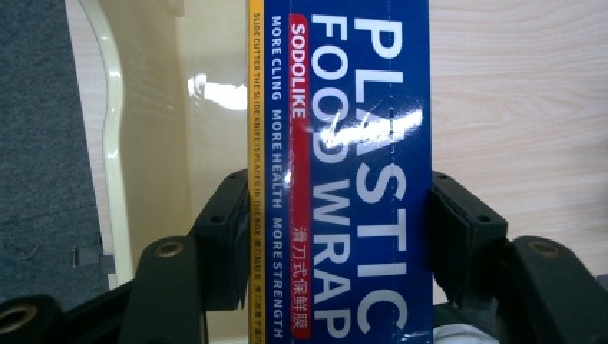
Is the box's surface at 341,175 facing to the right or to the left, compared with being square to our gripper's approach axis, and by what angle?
6 degrees right

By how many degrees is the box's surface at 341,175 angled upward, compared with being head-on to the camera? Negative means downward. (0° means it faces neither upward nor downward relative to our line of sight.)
2

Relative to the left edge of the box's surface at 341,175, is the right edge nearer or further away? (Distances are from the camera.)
Further away

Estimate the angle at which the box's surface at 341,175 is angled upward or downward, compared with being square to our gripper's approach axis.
20 degrees up

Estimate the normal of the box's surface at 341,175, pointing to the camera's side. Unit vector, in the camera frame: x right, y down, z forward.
(0.10, -0.05, -0.99)

